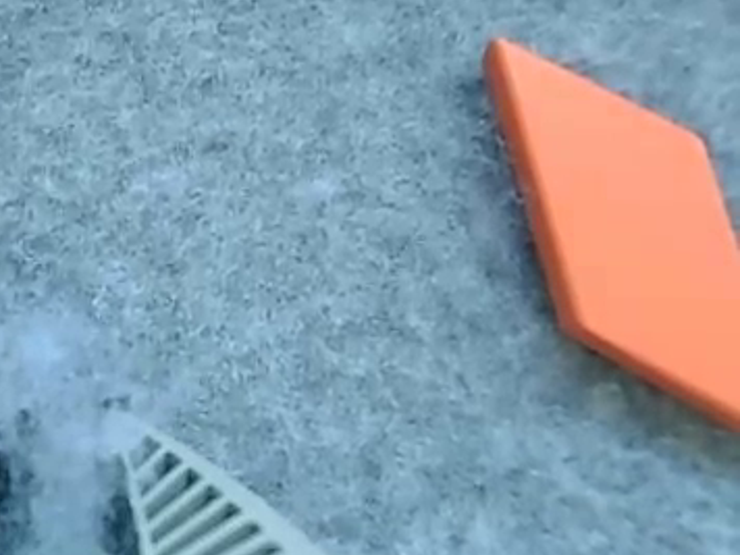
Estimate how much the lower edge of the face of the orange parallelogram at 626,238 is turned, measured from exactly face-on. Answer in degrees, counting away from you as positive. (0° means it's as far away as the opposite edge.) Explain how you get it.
Normal (right, down, forward): [0.13, -0.18, -0.97]
Result: -13

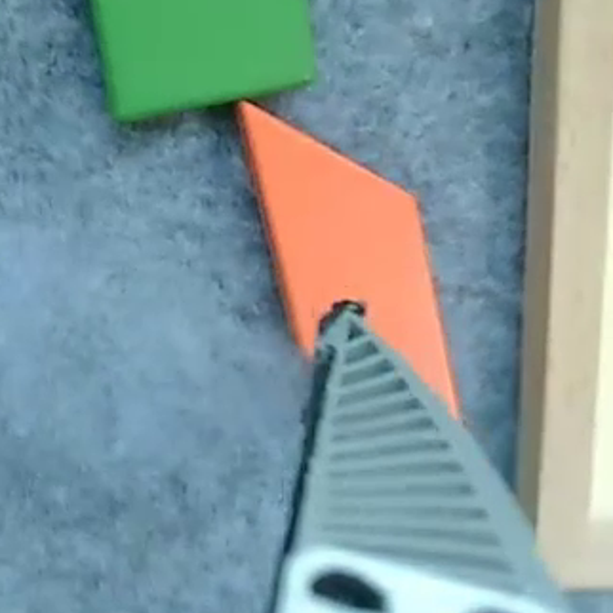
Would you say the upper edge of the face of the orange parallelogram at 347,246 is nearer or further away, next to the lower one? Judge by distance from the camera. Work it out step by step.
Normal (right, down, forward): [0.25, 0.35, -0.90]
Result: Nearer

